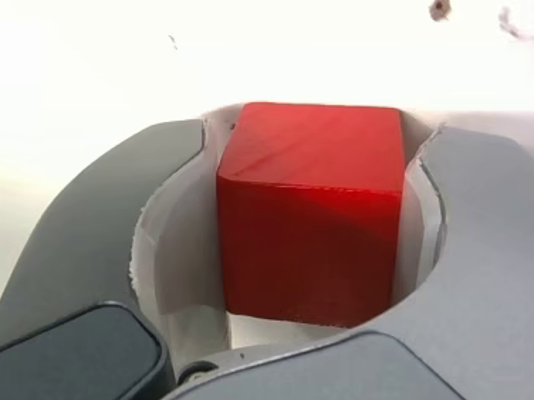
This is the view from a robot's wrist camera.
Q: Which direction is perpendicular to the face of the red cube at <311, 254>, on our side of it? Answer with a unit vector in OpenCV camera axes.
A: (-0.16, 0.47, -0.87)
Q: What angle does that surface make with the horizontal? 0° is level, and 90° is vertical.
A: 6 deg.
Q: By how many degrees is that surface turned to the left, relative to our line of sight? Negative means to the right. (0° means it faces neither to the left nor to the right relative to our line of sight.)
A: 6
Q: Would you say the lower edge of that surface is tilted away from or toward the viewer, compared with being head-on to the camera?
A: Away from the viewer.
